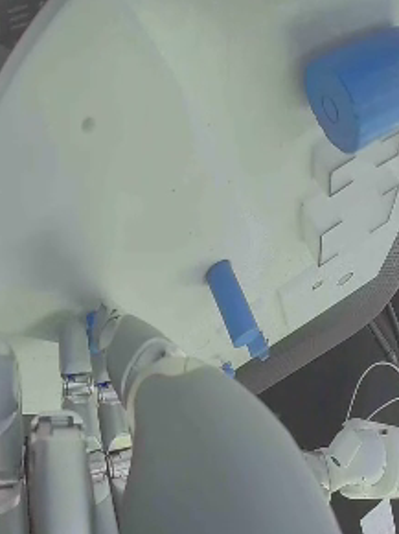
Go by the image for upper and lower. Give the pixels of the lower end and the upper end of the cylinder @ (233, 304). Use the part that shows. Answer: (250, 343) and (214, 265)
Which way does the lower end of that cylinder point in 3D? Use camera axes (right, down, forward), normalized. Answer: (0.40, 0.71, -0.58)
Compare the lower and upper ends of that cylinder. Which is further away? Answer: The upper end.
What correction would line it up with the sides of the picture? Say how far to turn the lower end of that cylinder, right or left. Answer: Turn it 24° left.
